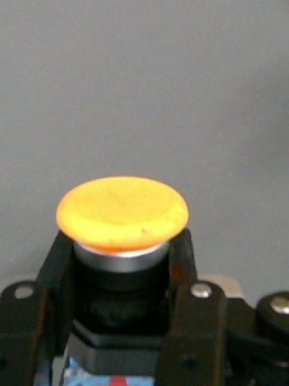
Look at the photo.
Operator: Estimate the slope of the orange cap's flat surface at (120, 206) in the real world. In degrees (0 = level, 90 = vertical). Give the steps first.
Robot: Normal (right, down, forward): x=0.00, y=-0.86, z=-0.51
Up: x=0.09, y=0.40, z=-0.91
Result: 83 degrees
